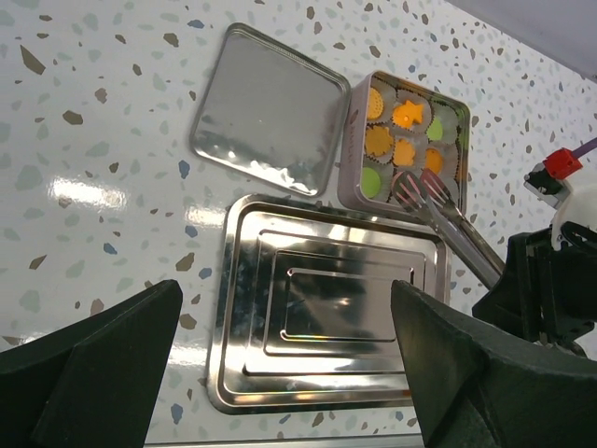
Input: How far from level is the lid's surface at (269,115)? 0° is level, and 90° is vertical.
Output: 0 deg
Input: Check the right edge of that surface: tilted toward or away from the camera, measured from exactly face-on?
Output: away from the camera
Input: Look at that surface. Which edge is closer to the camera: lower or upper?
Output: the lower edge
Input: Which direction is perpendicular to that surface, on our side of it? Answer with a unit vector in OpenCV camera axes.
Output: [0.39, -0.10, -0.92]
